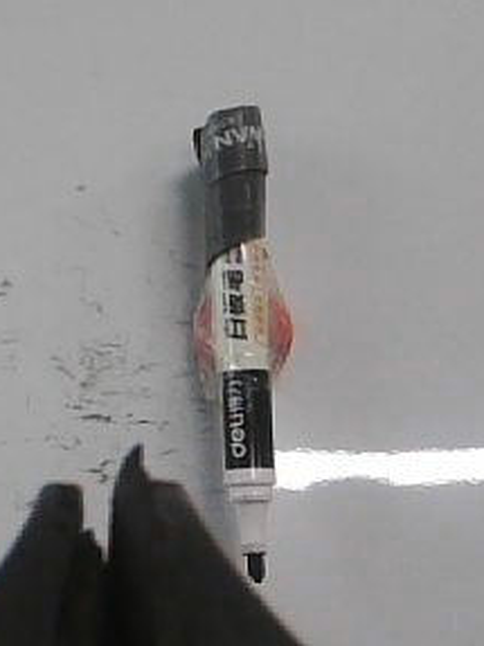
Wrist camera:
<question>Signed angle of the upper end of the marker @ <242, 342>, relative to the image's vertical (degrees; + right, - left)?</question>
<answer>-3</answer>
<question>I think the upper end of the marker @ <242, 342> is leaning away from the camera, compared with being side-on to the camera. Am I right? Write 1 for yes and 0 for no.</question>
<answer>1</answer>
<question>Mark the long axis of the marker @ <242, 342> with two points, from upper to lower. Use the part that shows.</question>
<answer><230, 107> and <255, 581></answer>
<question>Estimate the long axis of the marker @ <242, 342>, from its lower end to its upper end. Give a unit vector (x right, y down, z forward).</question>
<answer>x=-0.05, y=-0.98, z=0.18</answer>
